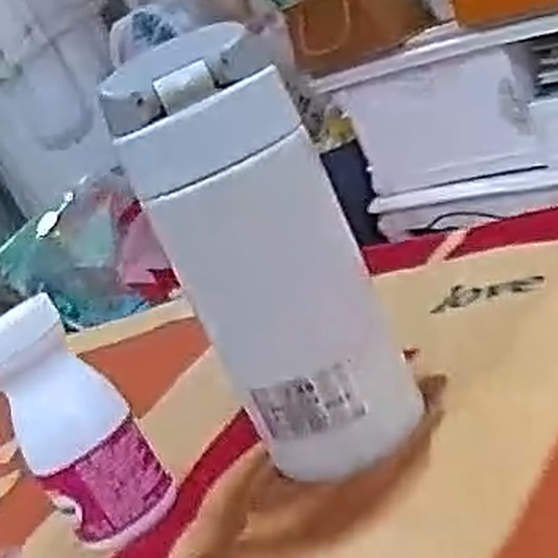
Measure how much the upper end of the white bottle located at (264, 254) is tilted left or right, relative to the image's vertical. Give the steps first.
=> Ends: upper (169, 40); lower (362, 471)
Result: left by 24°
